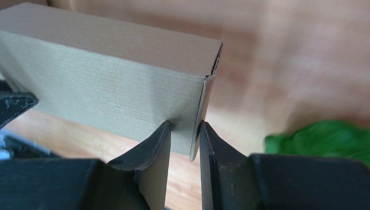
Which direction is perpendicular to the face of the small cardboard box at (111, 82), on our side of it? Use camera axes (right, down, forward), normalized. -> [-0.28, 0.63, -0.73]
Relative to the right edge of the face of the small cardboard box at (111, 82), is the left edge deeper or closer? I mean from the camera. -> Deeper
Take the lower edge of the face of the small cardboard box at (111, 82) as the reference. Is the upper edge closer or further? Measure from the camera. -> Closer
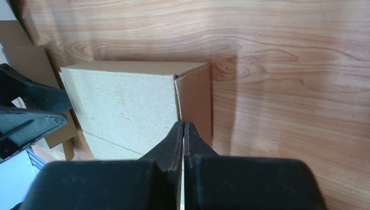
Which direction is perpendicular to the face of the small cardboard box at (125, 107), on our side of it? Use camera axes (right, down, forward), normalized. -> [-0.53, 0.40, -0.75]
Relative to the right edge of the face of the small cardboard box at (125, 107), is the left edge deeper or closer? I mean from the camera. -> Deeper
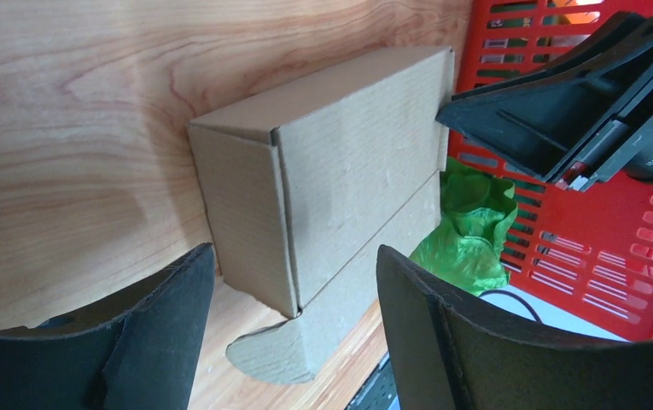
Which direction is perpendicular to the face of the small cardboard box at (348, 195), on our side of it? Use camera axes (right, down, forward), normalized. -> [0.82, 0.21, -0.53]
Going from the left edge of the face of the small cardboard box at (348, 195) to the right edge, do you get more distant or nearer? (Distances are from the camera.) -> More distant
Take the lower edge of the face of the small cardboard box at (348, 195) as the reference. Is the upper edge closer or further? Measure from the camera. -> Closer
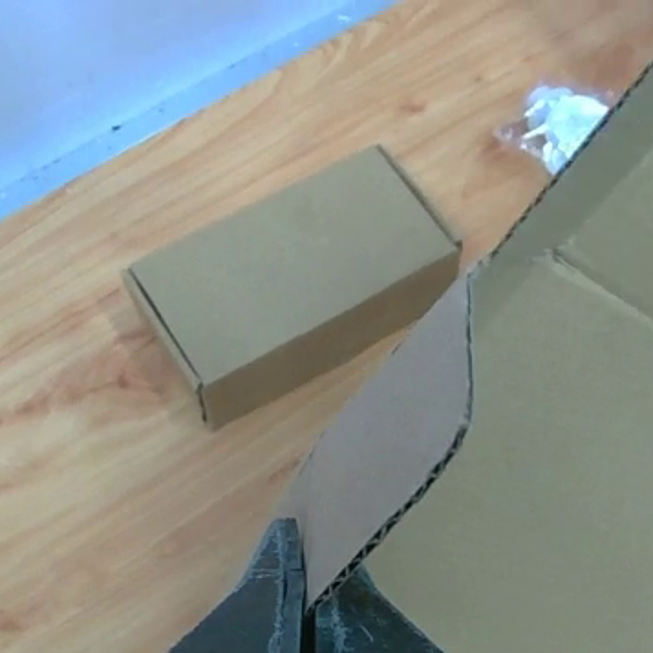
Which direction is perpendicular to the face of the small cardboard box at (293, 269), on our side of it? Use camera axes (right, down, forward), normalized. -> [0.03, -0.46, -0.89]
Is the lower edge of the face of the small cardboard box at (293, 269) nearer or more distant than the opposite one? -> Nearer
